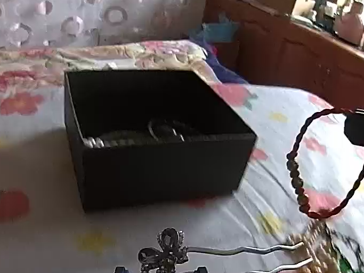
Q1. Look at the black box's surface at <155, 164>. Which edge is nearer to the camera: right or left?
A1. The left edge

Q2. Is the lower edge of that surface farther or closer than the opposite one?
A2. Farther

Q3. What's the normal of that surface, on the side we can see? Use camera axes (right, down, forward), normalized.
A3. [0.37, 0.53, -0.76]

